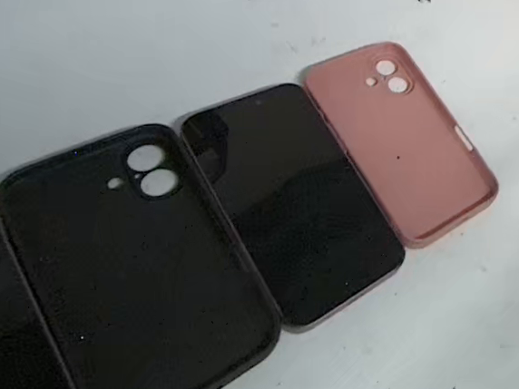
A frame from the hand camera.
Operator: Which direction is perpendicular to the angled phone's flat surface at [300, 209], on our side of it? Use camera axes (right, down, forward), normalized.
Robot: [0.07, -0.49, -0.87]
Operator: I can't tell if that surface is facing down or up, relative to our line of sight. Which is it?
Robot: up
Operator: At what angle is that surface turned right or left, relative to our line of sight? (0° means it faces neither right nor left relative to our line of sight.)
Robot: right by 7 degrees
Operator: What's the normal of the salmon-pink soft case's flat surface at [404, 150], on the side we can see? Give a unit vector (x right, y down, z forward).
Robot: [0.07, -0.51, -0.86]
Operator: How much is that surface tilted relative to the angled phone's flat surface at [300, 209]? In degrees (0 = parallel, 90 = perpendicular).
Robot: 1 degree
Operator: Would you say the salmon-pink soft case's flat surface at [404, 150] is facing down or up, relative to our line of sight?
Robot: up
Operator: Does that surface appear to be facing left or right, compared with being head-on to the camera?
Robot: right
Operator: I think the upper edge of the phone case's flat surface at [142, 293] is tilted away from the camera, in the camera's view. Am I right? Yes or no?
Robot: yes
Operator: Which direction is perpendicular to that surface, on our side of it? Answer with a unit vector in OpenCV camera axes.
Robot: [0.09, -0.53, -0.84]
